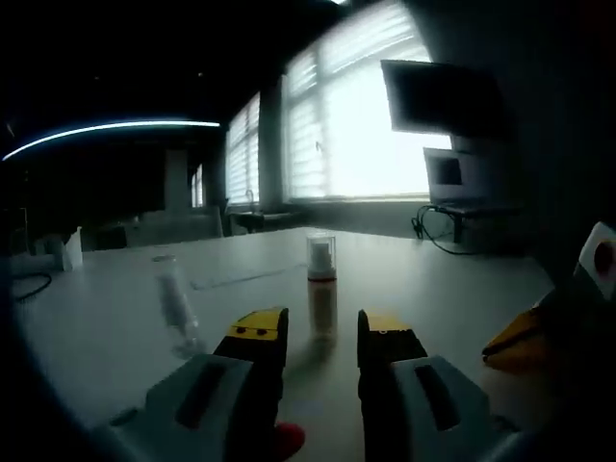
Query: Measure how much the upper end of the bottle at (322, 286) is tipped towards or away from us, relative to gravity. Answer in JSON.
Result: {"direction": "away", "degrees": 3}
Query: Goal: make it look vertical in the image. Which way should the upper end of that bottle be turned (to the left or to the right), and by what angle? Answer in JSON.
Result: {"turn": "right", "degrees": 1}
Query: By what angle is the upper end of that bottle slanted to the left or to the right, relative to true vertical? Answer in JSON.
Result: {"direction": "right", "degrees": 1}
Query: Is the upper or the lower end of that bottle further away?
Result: Lower
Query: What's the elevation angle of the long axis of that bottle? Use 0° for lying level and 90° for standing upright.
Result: 87 degrees
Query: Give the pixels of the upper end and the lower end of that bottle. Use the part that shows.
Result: (320, 233) and (323, 339)
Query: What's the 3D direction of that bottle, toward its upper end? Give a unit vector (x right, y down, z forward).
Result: (-0.03, -1.00, -0.08)
